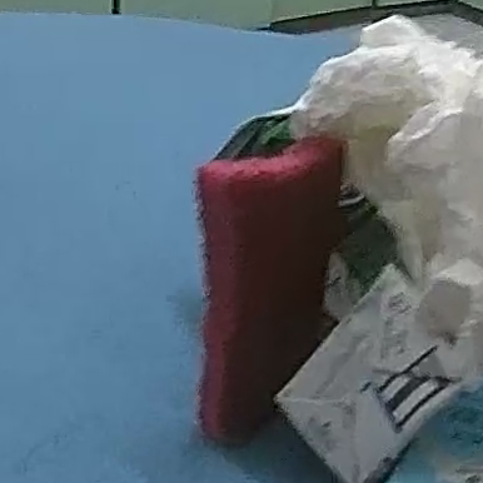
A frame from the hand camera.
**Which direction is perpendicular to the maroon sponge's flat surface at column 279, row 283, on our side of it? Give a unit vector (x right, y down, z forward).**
[0.58, 0.39, -0.71]

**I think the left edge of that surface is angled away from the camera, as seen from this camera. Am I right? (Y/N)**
N

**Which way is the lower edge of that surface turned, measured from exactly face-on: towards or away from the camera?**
Away from the camera

